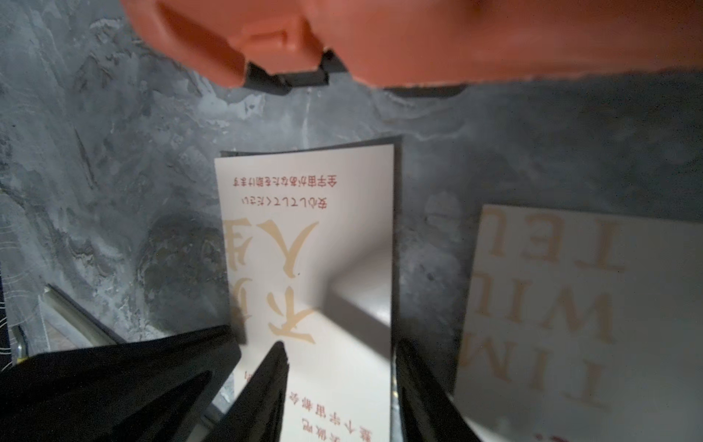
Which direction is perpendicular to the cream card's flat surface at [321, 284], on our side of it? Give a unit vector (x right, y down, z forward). x=-0.41, y=0.13, z=-0.90
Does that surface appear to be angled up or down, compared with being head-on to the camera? Down
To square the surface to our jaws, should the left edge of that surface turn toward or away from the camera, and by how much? Turn it toward the camera by 26°
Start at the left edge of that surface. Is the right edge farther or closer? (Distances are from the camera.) Closer
